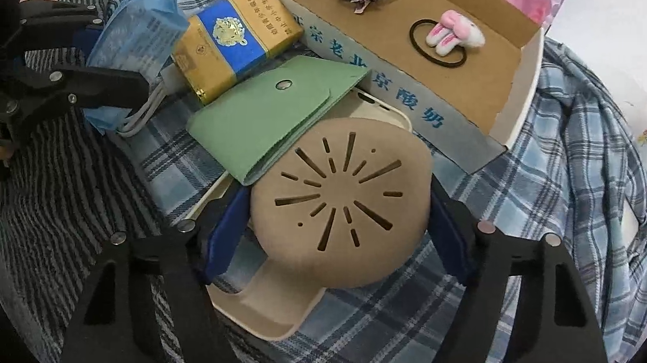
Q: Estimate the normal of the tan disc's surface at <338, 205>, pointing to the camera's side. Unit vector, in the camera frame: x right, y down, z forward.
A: (-0.22, -0.43, -0.88)
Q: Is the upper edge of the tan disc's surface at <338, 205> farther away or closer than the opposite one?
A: farther away
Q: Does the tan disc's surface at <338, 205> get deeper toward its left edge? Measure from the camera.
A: yes
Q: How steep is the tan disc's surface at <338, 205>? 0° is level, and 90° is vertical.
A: 17°
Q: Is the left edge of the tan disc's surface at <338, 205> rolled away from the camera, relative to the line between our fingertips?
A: yes
